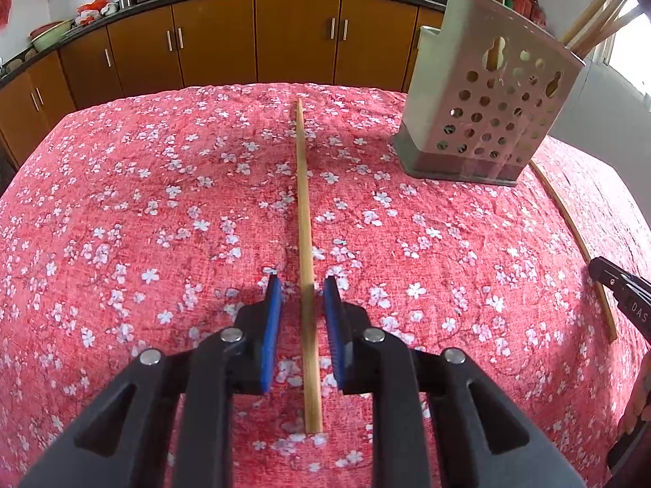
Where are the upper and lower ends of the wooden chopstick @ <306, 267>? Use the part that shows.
<298, 98> and <314, 433>
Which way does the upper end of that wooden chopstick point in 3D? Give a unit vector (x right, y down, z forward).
(-0.08, -0.84, 0.54)
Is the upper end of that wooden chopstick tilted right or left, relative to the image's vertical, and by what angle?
left by 3°
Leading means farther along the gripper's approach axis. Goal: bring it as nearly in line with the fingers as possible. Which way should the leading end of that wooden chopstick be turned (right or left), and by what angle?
turn it right by 2°
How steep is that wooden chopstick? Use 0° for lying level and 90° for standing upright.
0°
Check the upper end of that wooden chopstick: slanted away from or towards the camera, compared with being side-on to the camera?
away from the camera
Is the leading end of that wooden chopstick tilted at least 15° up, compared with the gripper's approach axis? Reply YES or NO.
YES
